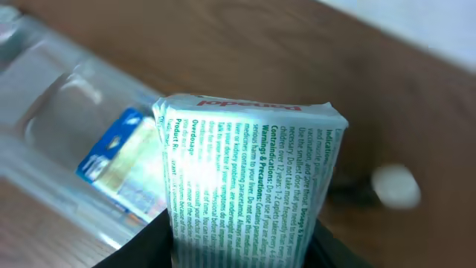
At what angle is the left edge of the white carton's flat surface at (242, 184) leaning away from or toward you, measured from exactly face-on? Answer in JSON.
{"direction": "away", "degrees": 2}
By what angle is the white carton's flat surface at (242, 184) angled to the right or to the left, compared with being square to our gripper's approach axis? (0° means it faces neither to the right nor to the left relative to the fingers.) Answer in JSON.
{"direction": "left", "degrees": 3}
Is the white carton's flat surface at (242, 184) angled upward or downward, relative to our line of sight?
down
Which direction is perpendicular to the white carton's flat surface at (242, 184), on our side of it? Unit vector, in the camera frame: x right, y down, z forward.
[-0.04, 0.20, -0.98]
